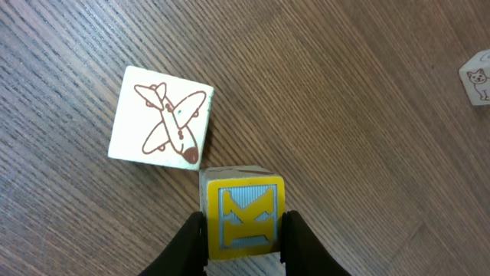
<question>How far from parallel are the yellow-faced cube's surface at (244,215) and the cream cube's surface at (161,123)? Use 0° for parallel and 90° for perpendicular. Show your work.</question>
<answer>Normal (right, down, forward): x=0.19, y=-0.06, z=-0.98
Other normal: x=0.33, y=0.01, z=-0.94
Result: 9°</answer>
